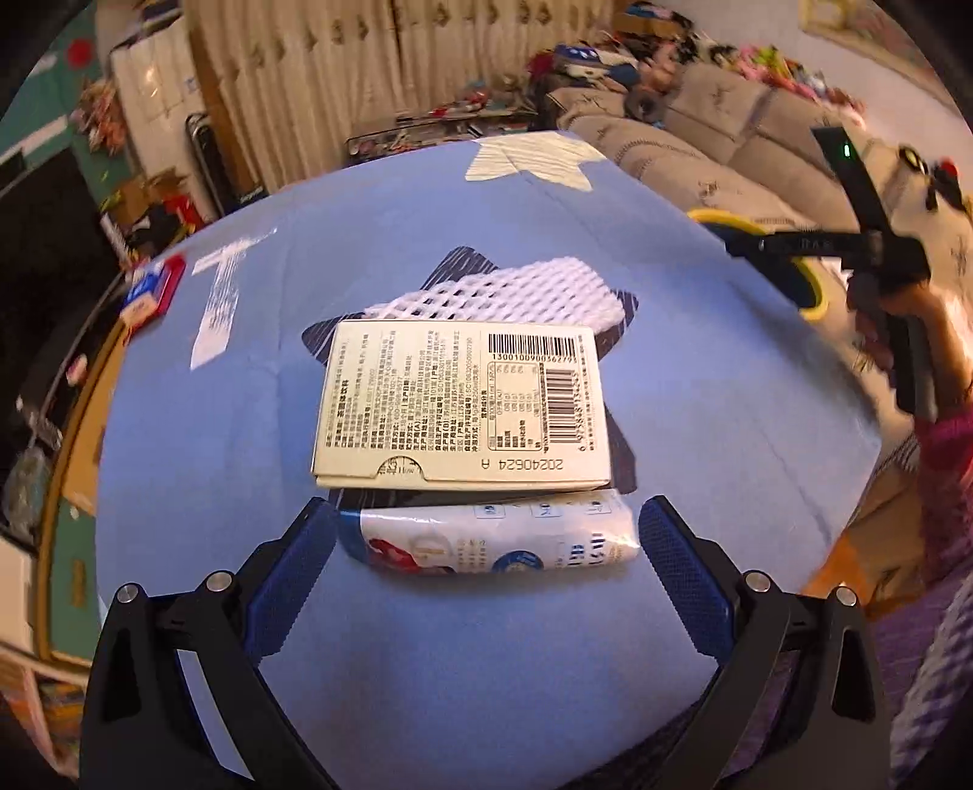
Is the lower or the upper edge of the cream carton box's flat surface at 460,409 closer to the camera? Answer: the lower edge
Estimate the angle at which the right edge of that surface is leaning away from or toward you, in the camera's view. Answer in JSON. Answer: {"direction": "away", "degrees": 1}
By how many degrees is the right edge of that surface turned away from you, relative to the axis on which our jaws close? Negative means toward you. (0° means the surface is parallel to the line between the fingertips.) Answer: 4
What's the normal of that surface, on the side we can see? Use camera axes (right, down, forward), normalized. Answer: (0.09, -0.35, -0.93)
